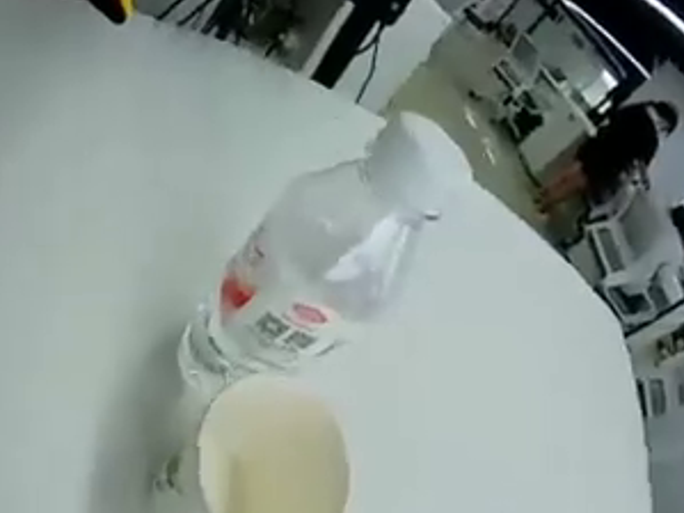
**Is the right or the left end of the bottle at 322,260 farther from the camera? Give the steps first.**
Ends: left 190,383; right 447,135
Axis, right to left (right, down, forward): x=-0.66, y=0.60, z=0.45
Result: left

